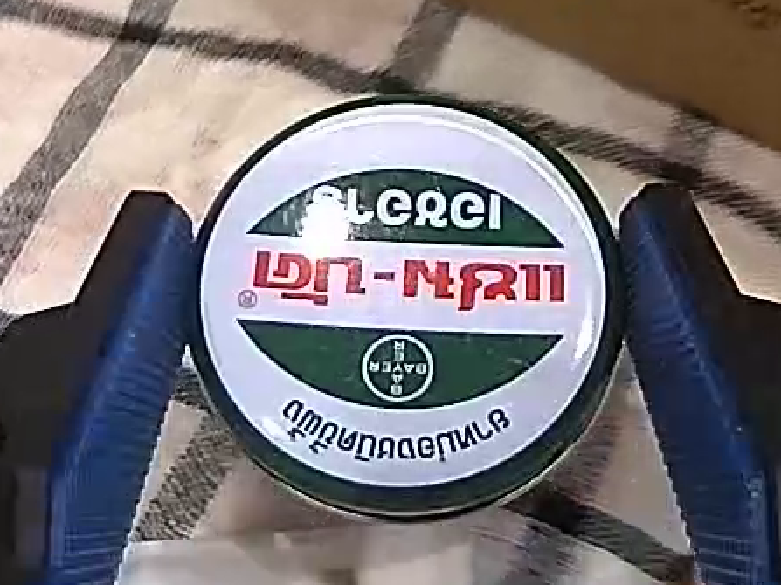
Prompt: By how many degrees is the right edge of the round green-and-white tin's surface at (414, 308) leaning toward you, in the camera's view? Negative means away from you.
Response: 2

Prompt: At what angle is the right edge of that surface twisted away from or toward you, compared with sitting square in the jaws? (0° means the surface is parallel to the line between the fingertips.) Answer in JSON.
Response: {"direction": "toward", "degrees": 2}

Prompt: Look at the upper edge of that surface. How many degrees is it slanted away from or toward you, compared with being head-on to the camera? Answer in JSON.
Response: {"direction": "away", "degrees": 14}

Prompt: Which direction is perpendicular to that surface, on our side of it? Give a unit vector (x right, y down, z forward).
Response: x=-0.05, y=-0.26, z=-0.96

